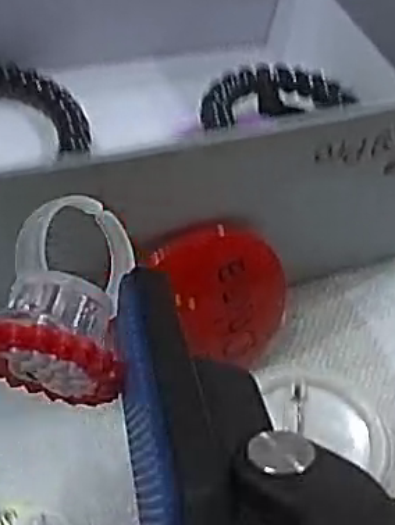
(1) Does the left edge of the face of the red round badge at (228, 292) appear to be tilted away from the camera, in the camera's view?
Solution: nope
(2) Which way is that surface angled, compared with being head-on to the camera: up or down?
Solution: down
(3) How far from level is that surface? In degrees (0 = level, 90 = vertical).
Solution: 64°
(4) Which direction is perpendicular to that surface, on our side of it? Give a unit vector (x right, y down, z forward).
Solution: [0.48, 0.42, -0.77]
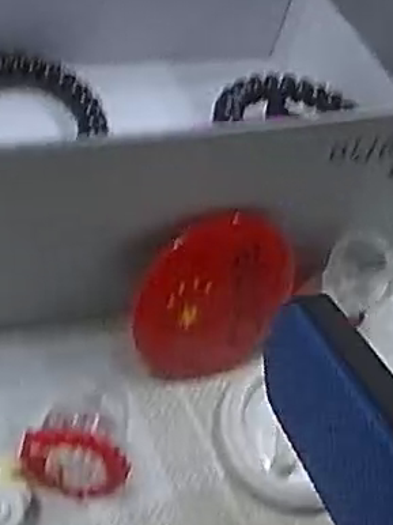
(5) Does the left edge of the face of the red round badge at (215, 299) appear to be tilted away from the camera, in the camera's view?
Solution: nope
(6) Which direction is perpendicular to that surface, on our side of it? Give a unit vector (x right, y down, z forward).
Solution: [0.46, 0.40, -0.79]
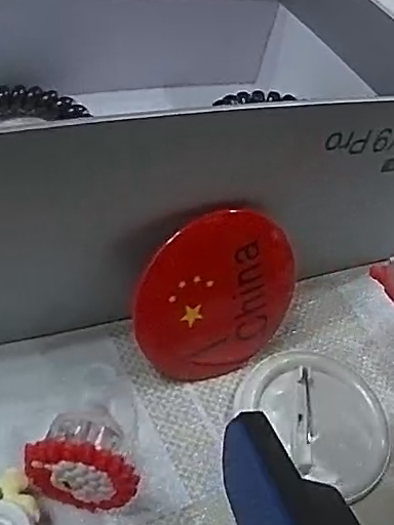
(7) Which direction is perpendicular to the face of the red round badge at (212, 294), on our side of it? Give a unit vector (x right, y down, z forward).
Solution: [0.45, 0.38, -0.80]
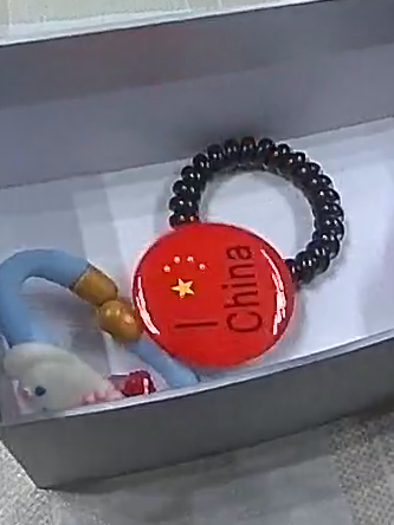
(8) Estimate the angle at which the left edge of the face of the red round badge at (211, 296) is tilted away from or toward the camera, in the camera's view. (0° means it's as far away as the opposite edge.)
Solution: 6° toward
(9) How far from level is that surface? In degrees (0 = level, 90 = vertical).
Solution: 7°
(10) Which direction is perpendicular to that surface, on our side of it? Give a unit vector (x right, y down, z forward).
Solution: [0.08, -0.37, -0.93]
